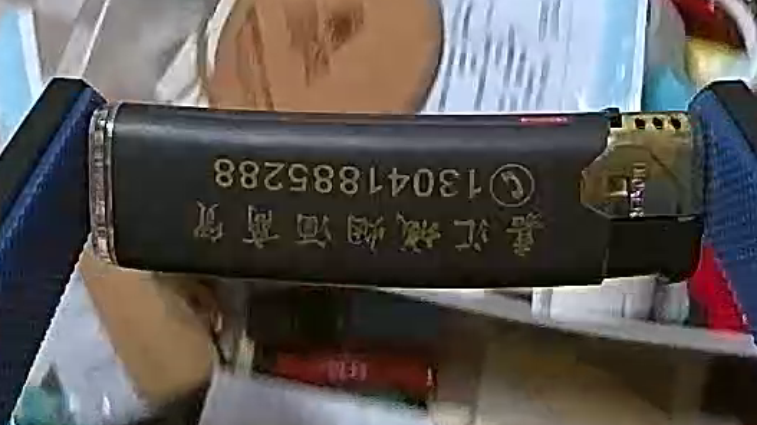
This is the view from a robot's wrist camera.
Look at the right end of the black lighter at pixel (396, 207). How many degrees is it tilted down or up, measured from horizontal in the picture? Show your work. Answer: Ends: right (706, 192); left (85, 193)
Result: 0°
